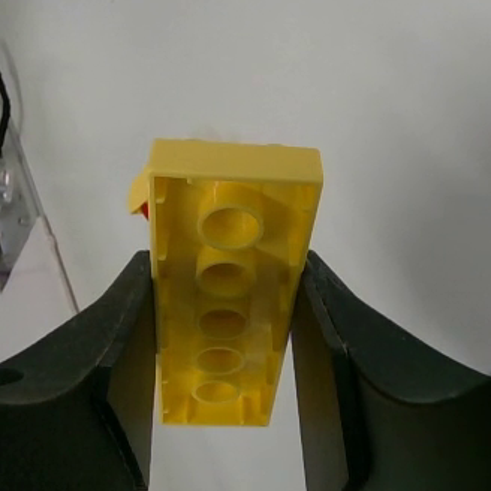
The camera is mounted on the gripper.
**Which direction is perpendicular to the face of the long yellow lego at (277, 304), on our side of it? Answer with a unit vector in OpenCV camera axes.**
(0.02, 0.70, -0.71)

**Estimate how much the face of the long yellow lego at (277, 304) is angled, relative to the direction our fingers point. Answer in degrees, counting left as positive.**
0

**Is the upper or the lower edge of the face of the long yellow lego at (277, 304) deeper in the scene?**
the lower edge

